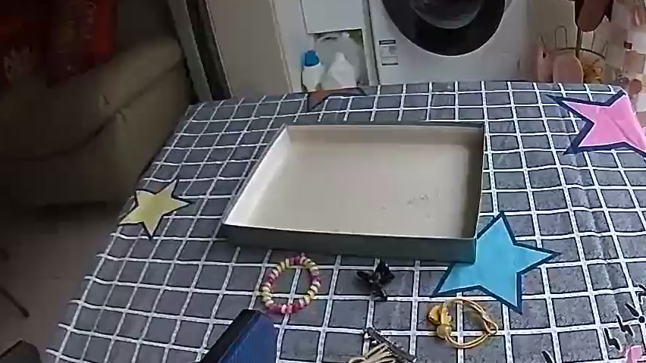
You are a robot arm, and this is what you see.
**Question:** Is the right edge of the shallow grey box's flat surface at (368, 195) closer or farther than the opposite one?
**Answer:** closer

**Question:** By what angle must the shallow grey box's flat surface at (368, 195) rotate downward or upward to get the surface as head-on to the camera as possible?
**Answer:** turn it downward by 49 deg

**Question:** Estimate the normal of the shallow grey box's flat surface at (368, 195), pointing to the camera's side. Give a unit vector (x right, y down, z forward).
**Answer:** [-0.22, -0.76, -0.61]

